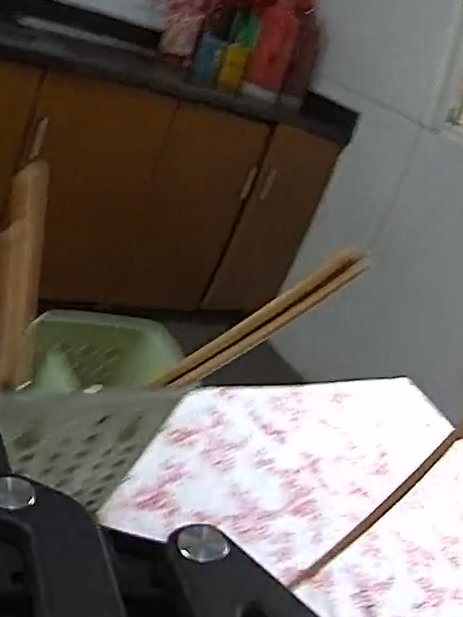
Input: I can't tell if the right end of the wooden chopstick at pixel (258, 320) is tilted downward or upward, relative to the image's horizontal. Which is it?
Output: up
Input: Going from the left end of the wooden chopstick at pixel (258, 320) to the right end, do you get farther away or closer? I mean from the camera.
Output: closer
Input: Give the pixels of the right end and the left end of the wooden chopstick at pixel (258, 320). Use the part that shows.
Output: (360, 247) and (150, 386)
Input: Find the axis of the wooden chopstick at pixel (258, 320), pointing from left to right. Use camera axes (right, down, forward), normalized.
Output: x=0.83, y=-0.51, z=-0.22
